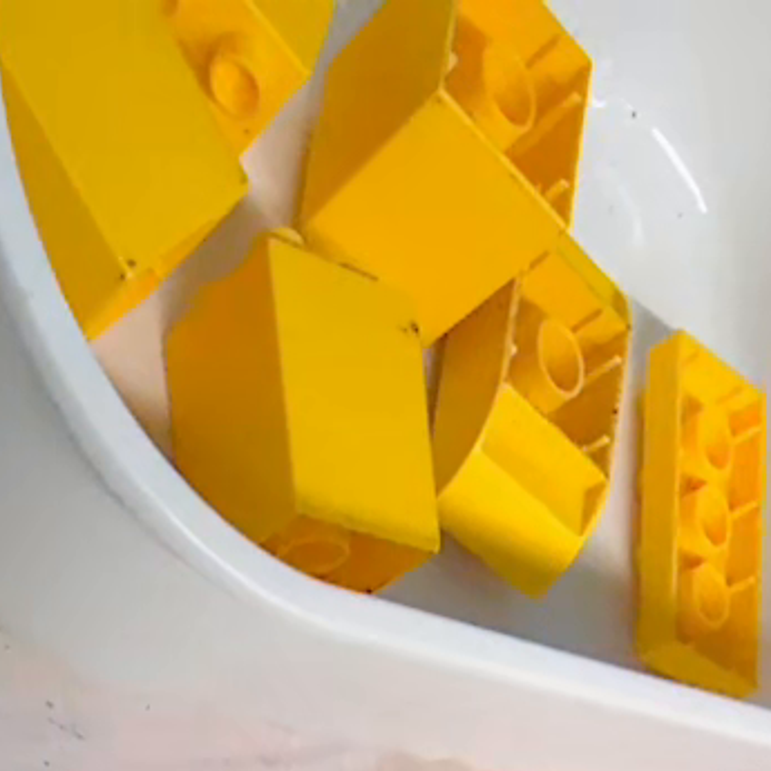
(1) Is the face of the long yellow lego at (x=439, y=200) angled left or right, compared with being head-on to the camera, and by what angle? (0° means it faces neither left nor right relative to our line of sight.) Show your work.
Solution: Normal (right, down, forward): [-0.09, 0.72, -0.68]
Result: 6 degrees left
